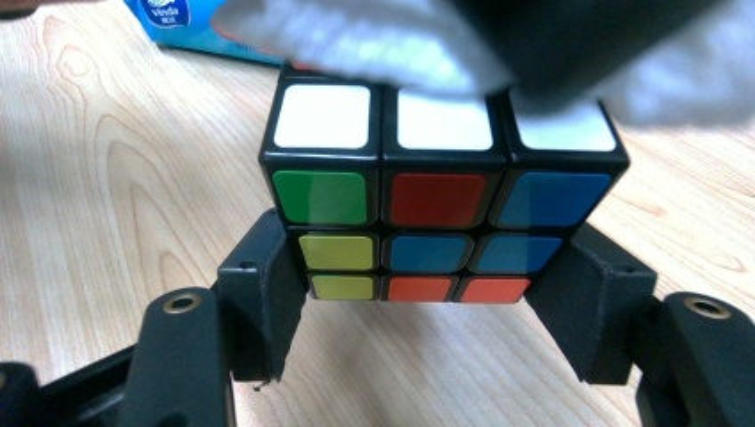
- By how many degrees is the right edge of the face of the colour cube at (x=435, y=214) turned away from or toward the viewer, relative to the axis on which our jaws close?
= toward by 1°
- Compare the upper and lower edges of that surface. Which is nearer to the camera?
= upper
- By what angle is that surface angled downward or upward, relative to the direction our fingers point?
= down by 34°
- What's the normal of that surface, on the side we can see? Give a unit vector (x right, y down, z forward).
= [-0.02, 0.79, -0.62]
